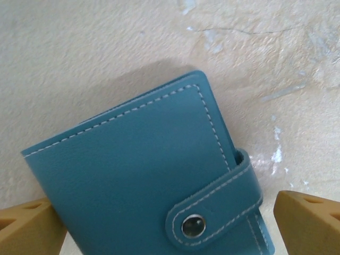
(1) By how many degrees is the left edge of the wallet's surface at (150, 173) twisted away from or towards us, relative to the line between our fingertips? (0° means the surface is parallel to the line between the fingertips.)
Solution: Towards by 7°.
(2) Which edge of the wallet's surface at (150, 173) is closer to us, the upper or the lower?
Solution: Upper.
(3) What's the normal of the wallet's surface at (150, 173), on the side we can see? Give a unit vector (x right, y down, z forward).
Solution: x=0.13, y=0.08, z=-0.99
